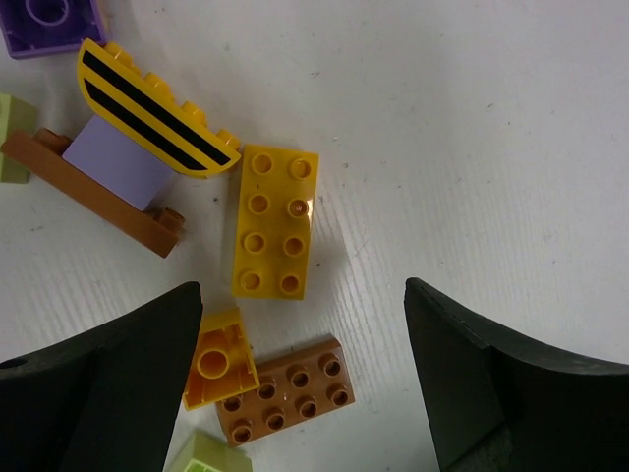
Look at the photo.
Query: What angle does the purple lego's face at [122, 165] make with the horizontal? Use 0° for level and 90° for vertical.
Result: 1 degree
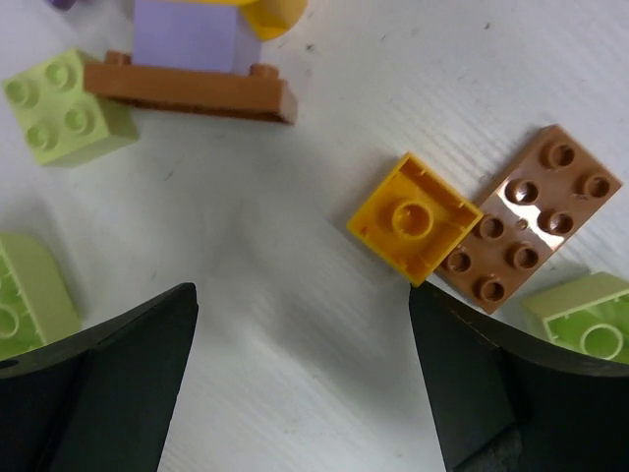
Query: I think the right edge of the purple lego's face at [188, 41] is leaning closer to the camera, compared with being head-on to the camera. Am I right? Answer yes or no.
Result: Yes
